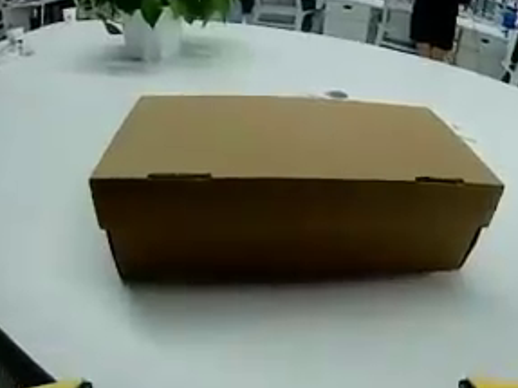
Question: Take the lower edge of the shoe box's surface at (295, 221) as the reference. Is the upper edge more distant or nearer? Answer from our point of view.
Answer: nearer

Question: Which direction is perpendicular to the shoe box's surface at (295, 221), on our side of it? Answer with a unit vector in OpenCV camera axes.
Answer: x=0.04, y=0.59, z=-0.81

